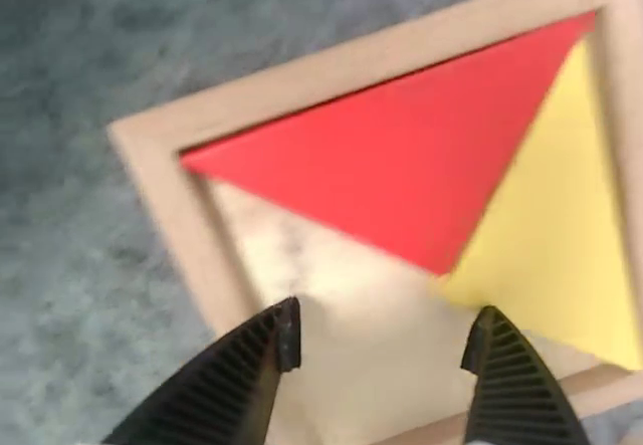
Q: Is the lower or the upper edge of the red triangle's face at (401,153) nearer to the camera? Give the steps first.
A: Normal (right, down, forward): (0.11, 0.29, -0.95)
Result: Upper
